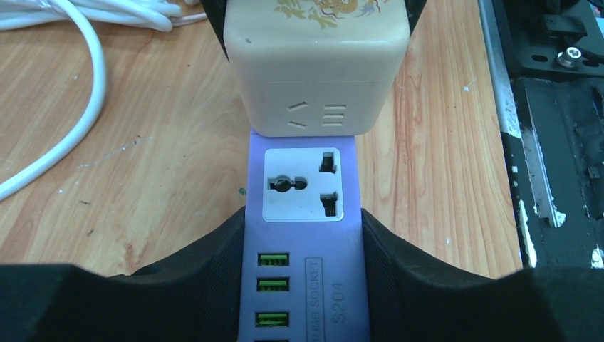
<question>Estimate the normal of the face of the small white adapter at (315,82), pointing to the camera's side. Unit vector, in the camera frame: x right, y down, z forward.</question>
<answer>x=0.01, y=0.92, z=-0.39</answer>
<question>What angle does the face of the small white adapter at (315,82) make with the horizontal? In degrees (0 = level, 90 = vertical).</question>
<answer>87°</answer>
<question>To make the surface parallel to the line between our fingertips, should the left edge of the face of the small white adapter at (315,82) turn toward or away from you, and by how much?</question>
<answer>turn it away from me by 2°</answer>
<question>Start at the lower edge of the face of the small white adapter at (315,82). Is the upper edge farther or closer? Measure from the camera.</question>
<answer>closer</answer>
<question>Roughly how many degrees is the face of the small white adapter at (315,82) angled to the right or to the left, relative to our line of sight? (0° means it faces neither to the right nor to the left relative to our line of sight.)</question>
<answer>to the right by 3°</answer>
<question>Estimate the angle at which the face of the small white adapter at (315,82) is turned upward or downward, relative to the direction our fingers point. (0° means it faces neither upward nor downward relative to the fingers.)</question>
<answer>downward by 17°</answer>
